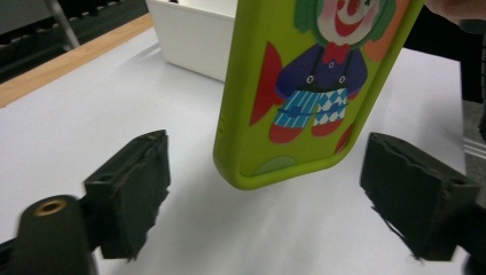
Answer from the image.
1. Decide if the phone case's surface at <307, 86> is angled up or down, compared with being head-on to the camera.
Down
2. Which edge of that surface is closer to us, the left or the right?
Left
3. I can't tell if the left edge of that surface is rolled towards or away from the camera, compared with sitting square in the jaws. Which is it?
Towards
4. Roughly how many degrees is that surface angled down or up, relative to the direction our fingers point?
19° down
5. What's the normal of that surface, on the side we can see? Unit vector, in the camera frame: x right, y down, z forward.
x=0.50, y=0.52, z=-0.69
